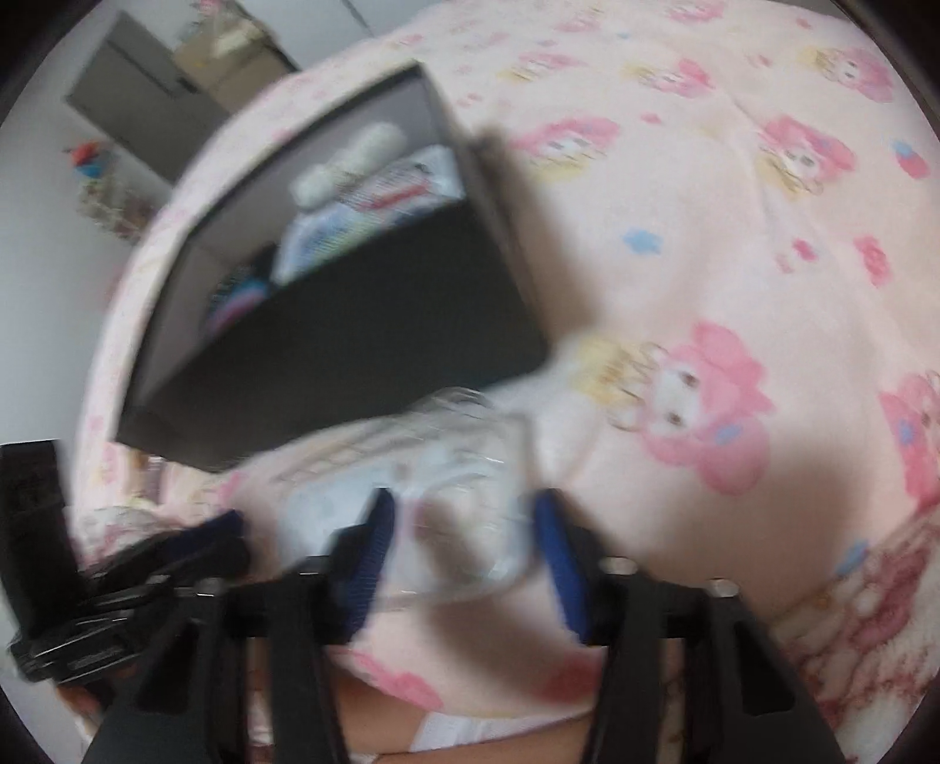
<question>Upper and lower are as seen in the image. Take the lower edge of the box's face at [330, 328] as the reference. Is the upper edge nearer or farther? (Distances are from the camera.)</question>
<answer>Nearer.</answer>
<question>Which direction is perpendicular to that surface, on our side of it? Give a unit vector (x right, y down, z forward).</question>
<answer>(0.12, 0.84, -0.53)</answer>
